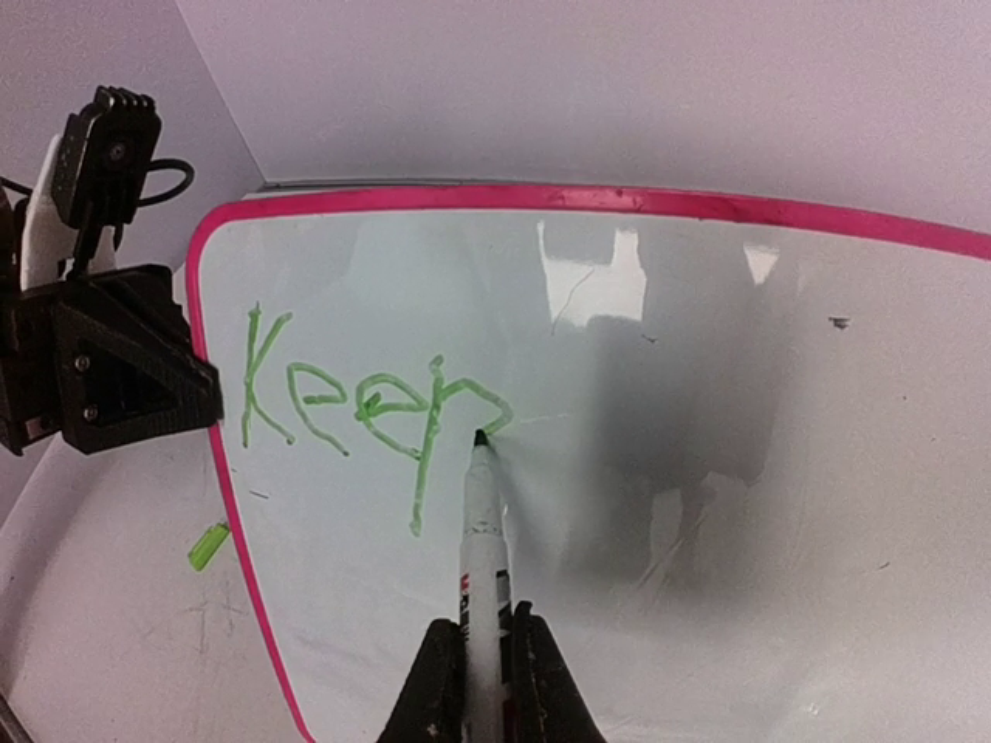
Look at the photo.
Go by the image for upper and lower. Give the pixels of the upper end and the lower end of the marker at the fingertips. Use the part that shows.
(478,431) and (490,742)
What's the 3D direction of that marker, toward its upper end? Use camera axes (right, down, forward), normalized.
x=-0.05, y=-0.39, z=0.92
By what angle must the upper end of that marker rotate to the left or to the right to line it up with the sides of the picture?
turn it 2° to the right
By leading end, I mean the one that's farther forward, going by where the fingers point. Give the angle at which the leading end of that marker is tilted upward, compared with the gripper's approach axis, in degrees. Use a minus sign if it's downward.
-4
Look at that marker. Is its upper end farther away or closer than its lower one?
farther away
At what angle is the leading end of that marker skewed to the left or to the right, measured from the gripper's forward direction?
1° to the left
